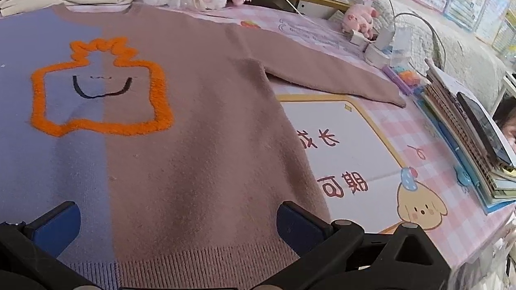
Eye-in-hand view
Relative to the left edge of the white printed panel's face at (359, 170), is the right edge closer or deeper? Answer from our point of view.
deeper

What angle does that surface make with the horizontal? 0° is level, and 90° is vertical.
0 degrees

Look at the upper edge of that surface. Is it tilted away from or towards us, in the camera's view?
away

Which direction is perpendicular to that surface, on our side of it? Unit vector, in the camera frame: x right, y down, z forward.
x=0.32, y=-0.69, z=-0.65

